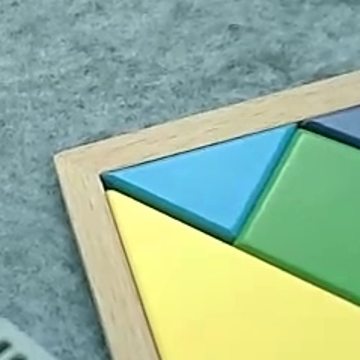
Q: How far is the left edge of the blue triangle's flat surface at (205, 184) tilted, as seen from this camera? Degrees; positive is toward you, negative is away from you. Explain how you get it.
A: Normal (right, down, forward): x=0.06, y=-0.43, z=-0.90
Result: 6
